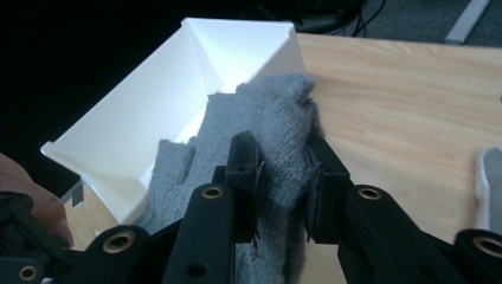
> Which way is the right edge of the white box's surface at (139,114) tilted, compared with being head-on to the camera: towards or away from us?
Away
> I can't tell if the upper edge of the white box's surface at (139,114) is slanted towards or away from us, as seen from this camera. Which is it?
Towards
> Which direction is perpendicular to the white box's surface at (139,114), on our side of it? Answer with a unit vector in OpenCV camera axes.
[0.72, 0.30, -0.62]
